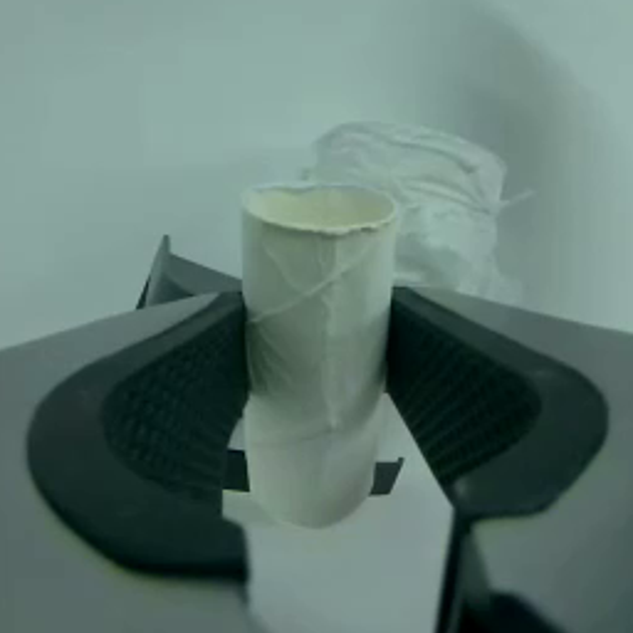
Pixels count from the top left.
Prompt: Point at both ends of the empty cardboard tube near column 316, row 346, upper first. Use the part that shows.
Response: column 322, row 184 and column 308, row 528

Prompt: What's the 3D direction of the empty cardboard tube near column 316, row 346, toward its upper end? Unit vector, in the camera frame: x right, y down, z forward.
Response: x=0.03, y=-0.81, z=-0.59

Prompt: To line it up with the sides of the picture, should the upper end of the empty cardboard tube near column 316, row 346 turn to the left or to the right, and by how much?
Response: Turn it 2 deg left

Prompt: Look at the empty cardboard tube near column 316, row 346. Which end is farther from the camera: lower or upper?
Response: Lower

